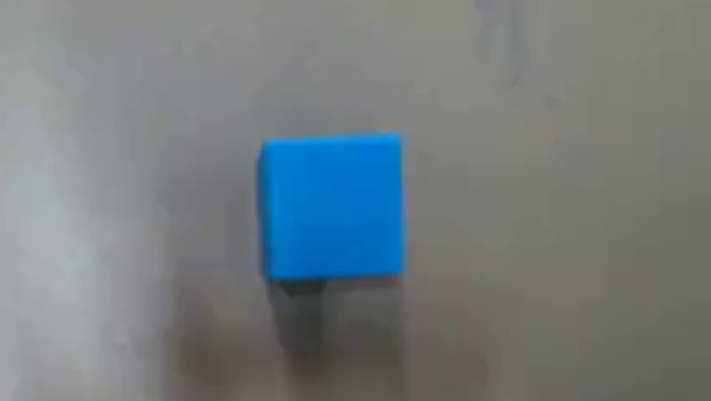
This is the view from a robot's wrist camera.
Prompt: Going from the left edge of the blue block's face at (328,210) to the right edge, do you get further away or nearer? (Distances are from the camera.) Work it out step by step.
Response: Normal (right, down, forward): (0.19, -0.11, -0.98)
Result: further away

